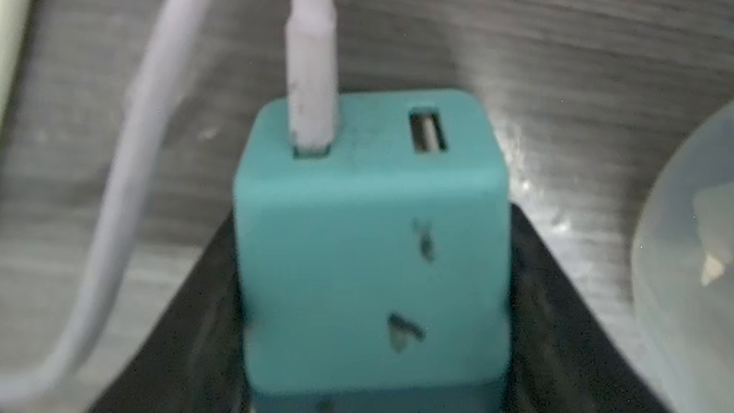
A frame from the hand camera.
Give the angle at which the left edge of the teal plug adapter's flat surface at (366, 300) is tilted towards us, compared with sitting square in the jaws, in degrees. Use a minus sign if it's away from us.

0

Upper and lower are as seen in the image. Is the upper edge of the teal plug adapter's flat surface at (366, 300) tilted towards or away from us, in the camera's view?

Towards

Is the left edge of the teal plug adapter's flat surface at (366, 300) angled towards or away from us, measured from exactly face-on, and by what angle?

0 degrees

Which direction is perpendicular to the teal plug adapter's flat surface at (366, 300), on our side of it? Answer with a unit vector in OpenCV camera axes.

[0.00, 0.51, -0.86]

